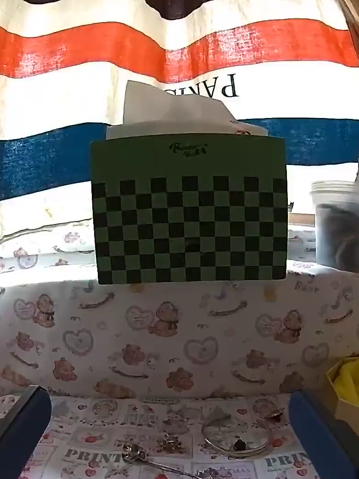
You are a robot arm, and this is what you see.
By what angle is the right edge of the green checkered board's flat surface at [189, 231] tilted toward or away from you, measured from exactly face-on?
Away from me by 2°
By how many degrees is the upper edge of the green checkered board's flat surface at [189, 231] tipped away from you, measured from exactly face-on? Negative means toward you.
-5
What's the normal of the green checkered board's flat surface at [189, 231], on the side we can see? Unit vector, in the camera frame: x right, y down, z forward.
(0.00, 0.11, -0.99)
